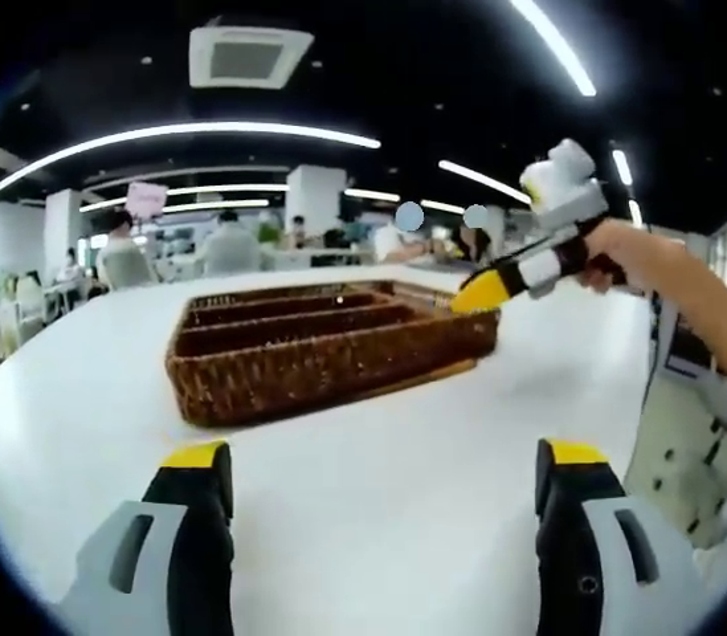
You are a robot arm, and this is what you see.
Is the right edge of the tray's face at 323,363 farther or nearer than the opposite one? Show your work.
Normal (right, down, forward): x=0.50, y=0.16, z=-0.85
Result: farther
